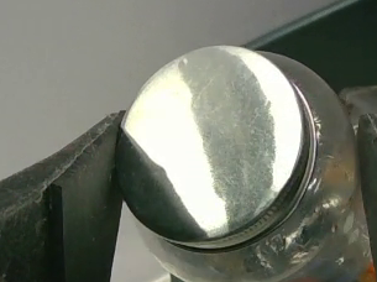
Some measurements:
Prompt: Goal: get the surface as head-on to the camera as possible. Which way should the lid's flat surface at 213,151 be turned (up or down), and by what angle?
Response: Turn it down by 17°.

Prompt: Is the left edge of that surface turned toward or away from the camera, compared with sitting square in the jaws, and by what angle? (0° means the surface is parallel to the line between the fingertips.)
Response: Away by 16°.

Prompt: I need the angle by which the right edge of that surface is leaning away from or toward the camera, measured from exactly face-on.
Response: Toward by 24°.

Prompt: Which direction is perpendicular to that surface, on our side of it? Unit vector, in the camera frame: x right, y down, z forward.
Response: [-0.43, -0.28, -0.86]

